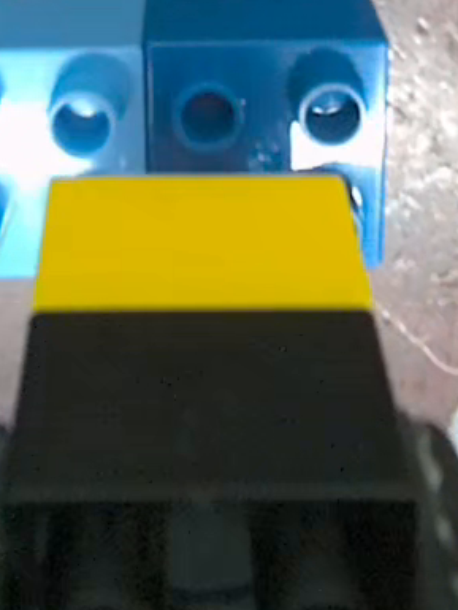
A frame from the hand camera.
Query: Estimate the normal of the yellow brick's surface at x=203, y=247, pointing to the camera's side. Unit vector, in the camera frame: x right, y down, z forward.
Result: (0.02, -0.73, -0.69)
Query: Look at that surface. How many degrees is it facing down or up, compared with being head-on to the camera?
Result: up by 49°
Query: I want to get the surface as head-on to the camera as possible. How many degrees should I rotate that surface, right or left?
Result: turn it left by 1°
